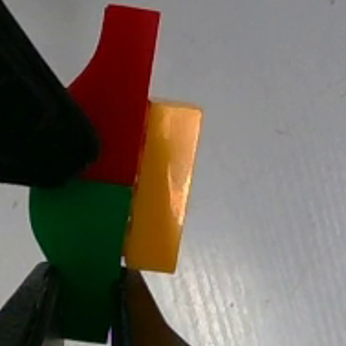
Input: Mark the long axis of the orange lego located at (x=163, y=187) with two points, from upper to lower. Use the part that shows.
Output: (x=180, y=102) and (x=147, y=271)
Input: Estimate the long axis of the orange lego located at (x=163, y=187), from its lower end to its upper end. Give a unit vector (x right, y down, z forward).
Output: [0.18, -0.97, -0.13]
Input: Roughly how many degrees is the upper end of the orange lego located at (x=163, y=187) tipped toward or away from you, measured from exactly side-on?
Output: toward me by 9°
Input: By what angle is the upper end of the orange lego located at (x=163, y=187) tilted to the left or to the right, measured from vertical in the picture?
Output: to the right by 11°
